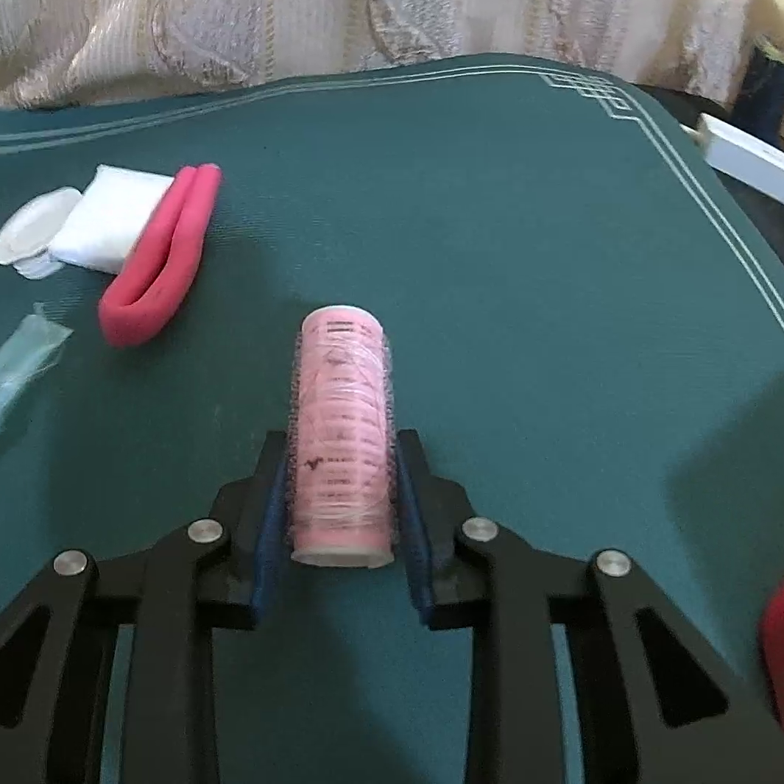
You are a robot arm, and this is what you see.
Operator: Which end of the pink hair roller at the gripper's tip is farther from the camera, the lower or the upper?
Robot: upper
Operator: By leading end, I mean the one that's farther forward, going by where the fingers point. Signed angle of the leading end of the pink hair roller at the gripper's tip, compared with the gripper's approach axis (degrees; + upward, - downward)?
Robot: 37
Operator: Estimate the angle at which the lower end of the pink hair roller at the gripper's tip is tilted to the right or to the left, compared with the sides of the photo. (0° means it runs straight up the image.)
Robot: 0°
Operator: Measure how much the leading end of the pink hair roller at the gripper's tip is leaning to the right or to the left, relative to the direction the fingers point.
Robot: 1° right
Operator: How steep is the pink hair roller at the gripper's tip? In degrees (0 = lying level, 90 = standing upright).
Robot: 0°
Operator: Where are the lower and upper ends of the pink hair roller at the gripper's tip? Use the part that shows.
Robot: (344, 568) and (344, 305)
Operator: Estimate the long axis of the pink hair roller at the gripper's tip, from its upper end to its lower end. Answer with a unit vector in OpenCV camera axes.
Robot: (0.06, 0.86, -0.50)
